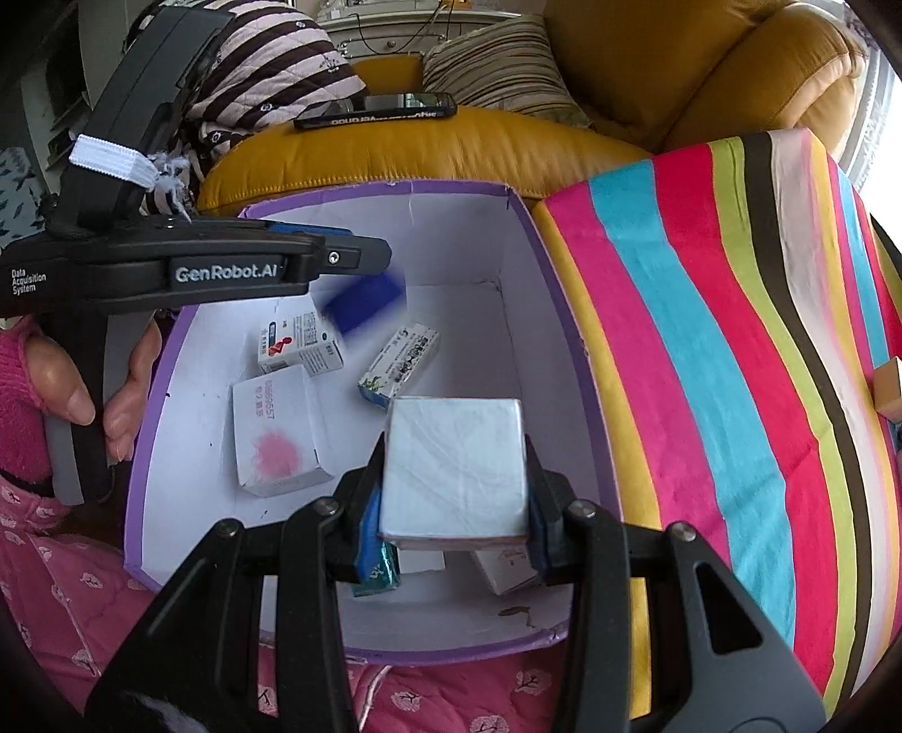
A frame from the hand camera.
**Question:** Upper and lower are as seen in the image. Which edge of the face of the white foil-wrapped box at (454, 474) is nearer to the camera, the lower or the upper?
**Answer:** lower

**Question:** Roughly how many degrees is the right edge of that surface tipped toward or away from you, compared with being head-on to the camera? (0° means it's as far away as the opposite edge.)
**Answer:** toward by 1°

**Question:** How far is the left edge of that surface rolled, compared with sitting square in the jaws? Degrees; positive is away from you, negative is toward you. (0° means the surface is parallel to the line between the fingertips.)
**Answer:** 1

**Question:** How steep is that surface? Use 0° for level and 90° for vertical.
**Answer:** 2°

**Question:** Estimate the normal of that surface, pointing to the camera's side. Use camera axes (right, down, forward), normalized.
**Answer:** [-0.02, -0.52, -0.85]

